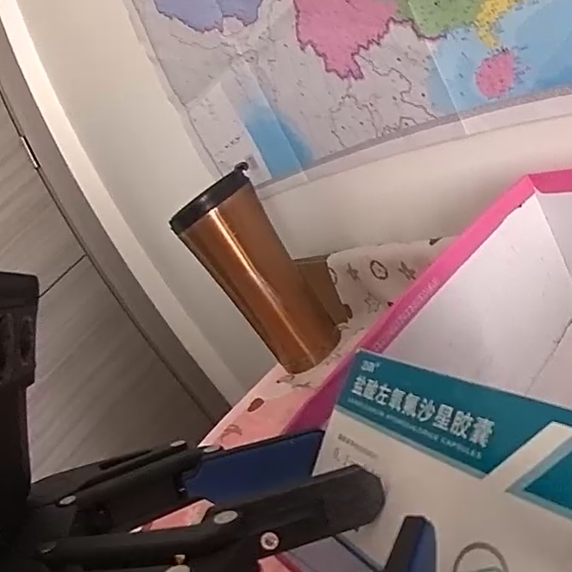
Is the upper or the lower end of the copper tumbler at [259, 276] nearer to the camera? The upper end.
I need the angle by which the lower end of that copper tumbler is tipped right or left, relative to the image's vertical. Right by 34 degrees.
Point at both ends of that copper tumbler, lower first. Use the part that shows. [319, 361] and [203, 189]
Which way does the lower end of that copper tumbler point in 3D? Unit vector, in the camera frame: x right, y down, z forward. x=0.55, y=0.78, z=0.30
